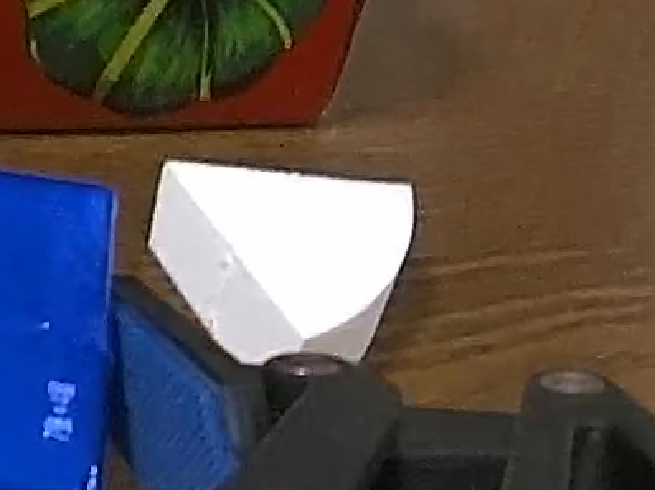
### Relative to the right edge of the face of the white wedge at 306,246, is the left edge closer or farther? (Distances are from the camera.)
Closer.

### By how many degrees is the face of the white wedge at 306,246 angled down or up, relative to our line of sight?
Up by 47°.

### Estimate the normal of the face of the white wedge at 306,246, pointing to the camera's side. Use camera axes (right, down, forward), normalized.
[0.23, -0.72, -0.66]

